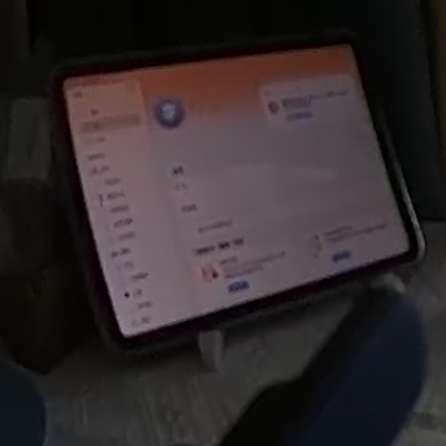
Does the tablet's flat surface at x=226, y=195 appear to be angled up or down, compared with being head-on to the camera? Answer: Up
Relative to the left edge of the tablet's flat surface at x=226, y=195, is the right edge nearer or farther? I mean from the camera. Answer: Farther
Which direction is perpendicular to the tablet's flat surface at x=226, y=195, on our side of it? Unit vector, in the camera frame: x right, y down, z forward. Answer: (0.30, -0.16, -0.94)
